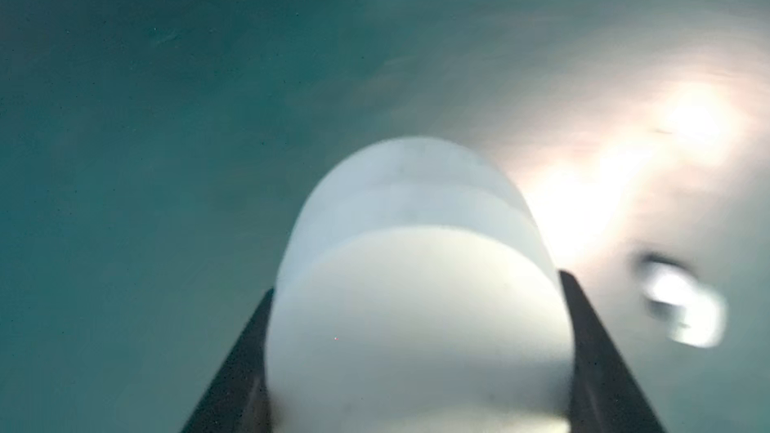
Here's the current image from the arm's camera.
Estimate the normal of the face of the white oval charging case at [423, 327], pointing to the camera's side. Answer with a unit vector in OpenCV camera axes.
(0.03, 0.45, -0.89)
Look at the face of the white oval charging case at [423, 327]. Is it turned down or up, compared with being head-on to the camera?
down
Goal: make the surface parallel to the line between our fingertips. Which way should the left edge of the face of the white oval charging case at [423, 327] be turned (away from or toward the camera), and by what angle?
turn it away from the camera by 4 degrees
